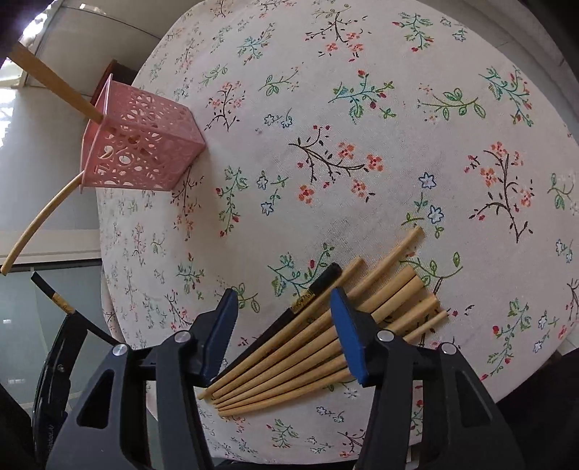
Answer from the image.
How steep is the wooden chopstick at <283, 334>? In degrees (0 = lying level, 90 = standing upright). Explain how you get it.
Ends: right <362, 259>; left <198, 398>
Axis, left to right (right, down, forward): (0.61, -0.74, -0.29)
Up: (-0.46, 0.01, -0.89)
Result: 2°

